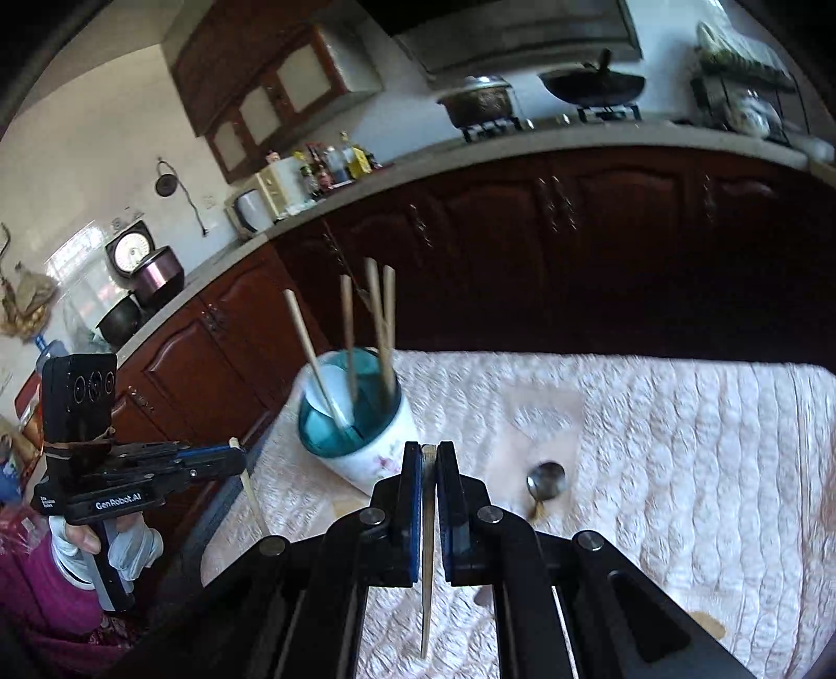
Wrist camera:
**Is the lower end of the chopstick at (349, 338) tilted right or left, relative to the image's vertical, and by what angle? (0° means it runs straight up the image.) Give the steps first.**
Ends: lower (354, 402); upper (346, 274)
Result: 4 deg right

